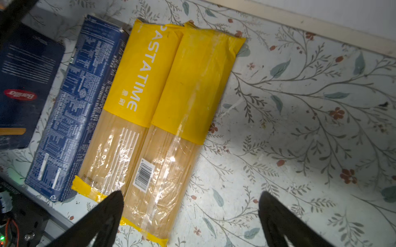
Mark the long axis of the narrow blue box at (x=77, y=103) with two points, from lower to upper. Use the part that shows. (x=38, y=202) and (x=110, y=20)
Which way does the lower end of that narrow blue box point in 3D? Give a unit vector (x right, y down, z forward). x=-0.41, y=0.91, z=0.01
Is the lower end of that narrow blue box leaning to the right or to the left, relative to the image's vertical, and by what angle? 22° left.
